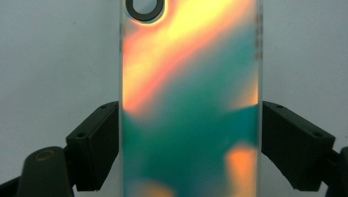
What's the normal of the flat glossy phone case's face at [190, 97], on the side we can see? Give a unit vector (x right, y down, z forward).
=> [0.01, 0.01, -1.00]
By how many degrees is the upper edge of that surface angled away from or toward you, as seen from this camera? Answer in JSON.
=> {"direction": "none", "degrees": 0}
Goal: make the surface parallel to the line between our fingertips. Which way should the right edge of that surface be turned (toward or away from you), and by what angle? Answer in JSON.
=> {"turn": "none", "degrees": 0}
